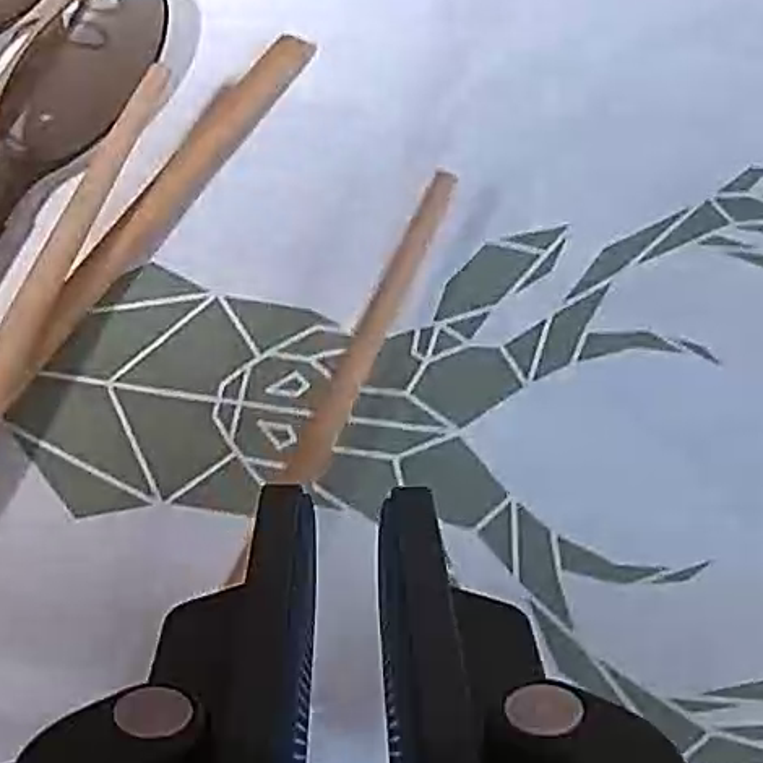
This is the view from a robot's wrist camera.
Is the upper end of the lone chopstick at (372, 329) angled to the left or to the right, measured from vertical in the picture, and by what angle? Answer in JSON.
{"direction": "right", "degrees": 27}
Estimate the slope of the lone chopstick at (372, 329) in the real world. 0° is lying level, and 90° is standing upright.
0 deg
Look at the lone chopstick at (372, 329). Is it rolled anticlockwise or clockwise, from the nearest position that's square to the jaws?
clockwise
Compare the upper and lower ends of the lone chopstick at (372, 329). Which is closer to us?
lower
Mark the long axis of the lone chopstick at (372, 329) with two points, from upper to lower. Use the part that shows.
(451, 172) and (292, 486)
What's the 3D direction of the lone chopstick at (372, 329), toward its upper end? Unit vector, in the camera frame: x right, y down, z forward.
[0.42, -0.86, 0.30]
